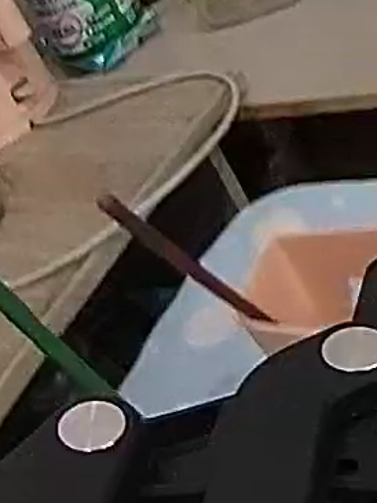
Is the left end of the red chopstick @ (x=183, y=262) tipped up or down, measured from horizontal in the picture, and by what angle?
36 degrees up.
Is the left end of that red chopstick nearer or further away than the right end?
Nearer.
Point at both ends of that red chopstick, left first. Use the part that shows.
(x=99, y=197) and (x=270, y=323)
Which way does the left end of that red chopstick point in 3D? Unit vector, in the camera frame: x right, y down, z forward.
x=-0.68, y=-0.50, z=-0.54
